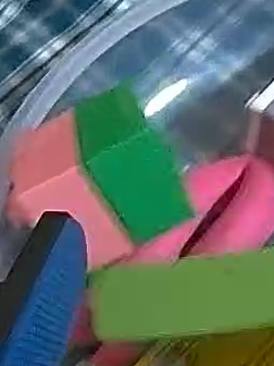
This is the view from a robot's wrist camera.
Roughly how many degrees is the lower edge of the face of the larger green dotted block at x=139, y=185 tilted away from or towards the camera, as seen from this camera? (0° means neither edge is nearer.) 29° away
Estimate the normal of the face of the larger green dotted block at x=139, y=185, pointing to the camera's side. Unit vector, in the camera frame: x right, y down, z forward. x=0.18, y=0.47, z=-0.87
